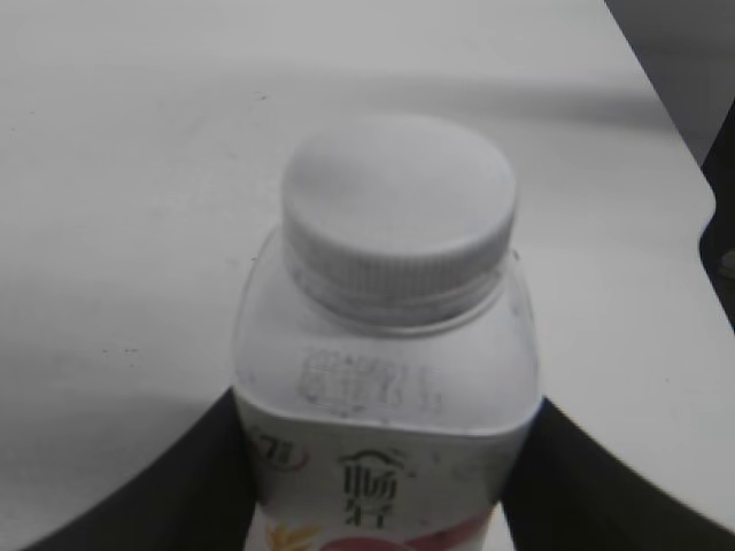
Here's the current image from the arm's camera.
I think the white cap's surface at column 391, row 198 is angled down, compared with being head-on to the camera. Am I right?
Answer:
No.
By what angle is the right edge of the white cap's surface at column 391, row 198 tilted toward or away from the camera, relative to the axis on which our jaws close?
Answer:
Away from the camera by 3 degrees.
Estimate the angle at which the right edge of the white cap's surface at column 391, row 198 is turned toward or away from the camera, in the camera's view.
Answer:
Away from the camera by 7 degrees.
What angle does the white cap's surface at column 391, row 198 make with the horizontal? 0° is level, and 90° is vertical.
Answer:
6 degrees.
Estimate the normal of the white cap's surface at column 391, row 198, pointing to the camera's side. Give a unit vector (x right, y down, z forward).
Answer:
(0.05, -0.61, -0.79)
